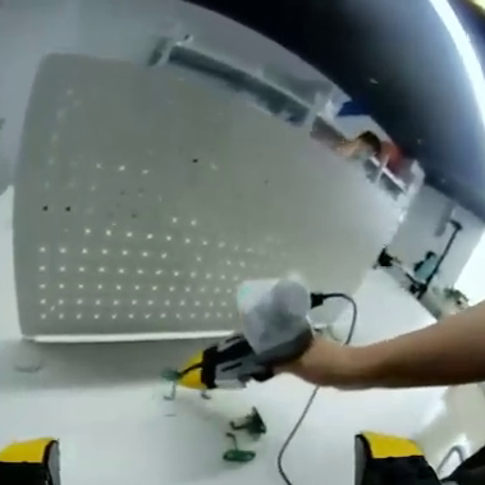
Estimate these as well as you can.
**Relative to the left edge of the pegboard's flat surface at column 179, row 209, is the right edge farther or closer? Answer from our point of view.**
farther

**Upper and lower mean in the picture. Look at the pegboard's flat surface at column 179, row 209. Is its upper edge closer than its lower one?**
yes

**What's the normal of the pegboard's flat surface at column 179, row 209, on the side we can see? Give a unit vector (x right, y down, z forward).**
(0.48, 0.47, -0.74)

